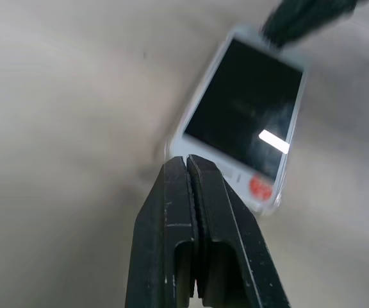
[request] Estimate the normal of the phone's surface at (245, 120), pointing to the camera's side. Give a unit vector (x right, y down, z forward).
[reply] x=0.25, y=-0.44, z=-0.86
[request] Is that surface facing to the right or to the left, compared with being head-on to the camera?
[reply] Right
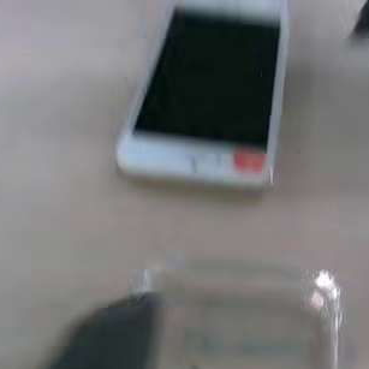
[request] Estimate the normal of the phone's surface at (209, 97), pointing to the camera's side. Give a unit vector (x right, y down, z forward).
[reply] x=-0.05, y=-0.66, z=-0.75
